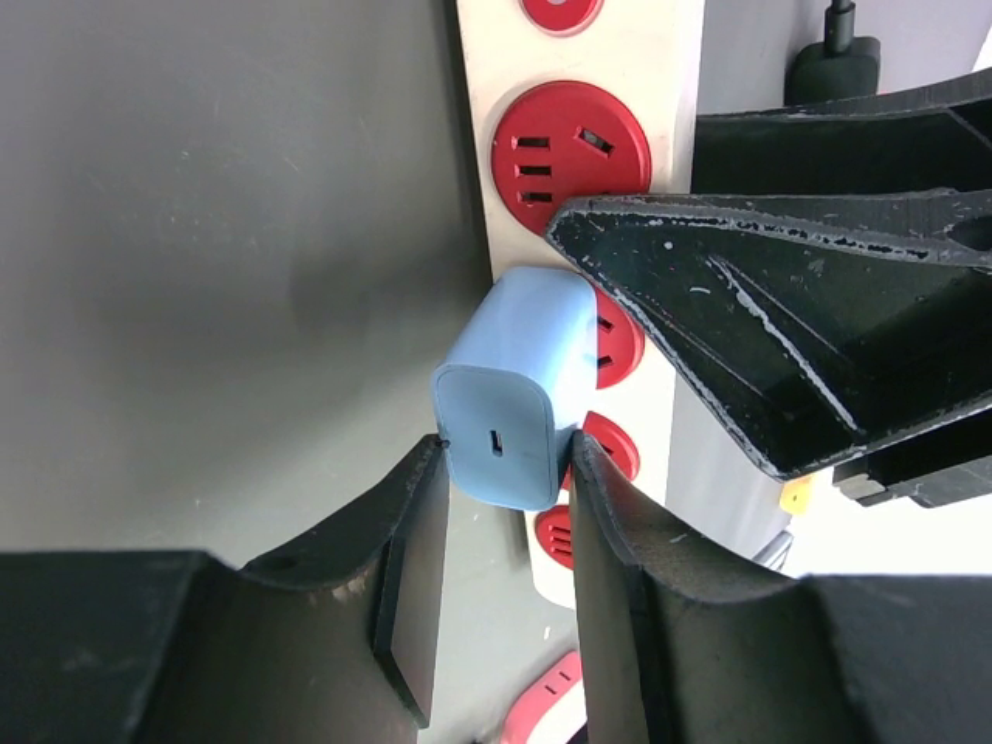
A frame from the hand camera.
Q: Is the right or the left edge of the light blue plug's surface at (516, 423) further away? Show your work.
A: Normal (right, down, forward): x=-0.27, y=0.60, z=-0.76
Result: The left edge.
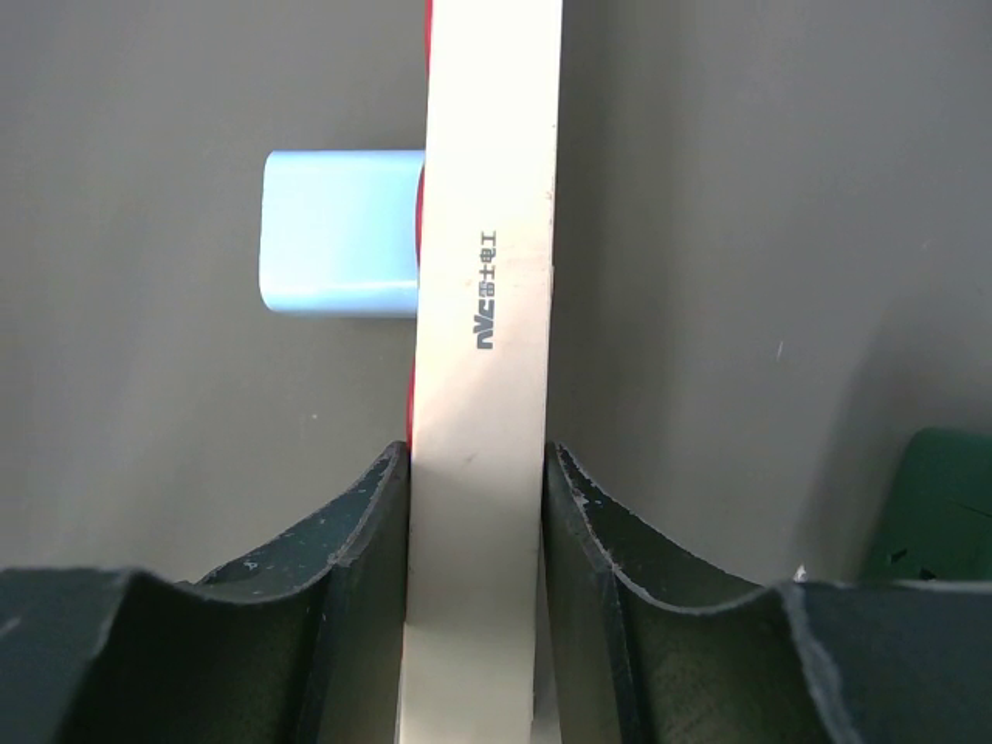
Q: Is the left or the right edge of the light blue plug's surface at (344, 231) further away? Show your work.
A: Normal (right, down, forward): x=-0.14, y=-0.01, z=-0.99
Result: The left edge.
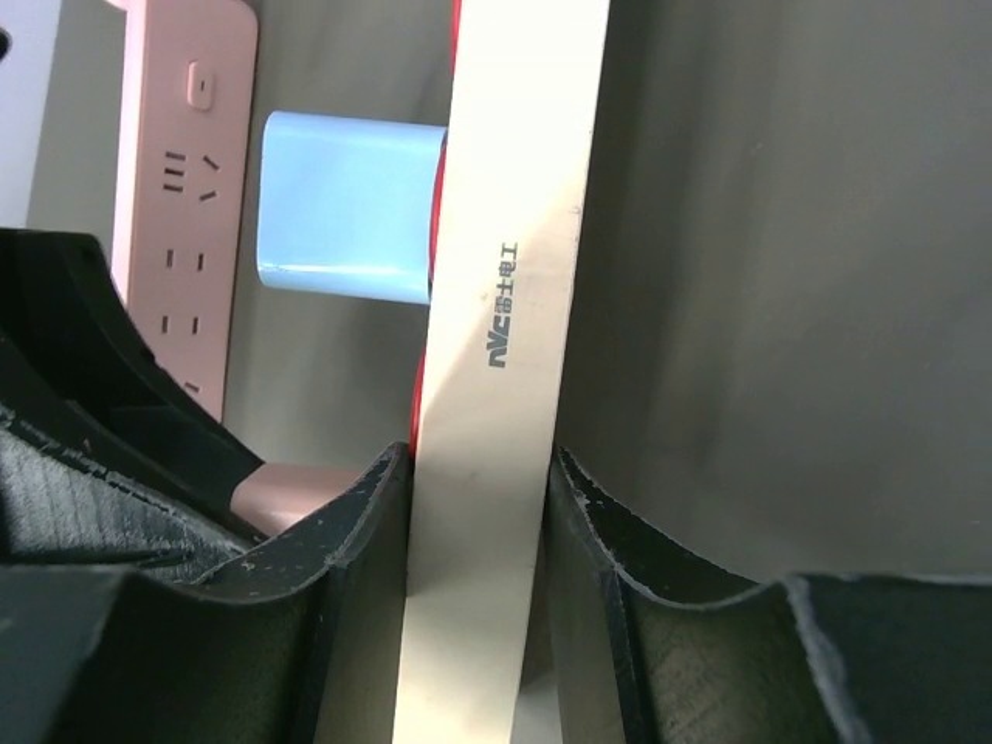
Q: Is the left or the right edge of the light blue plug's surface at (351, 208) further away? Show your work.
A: Normal (right, down, forward): x=-0.12, y=0.22, z=-0.97
Result: The left edge.
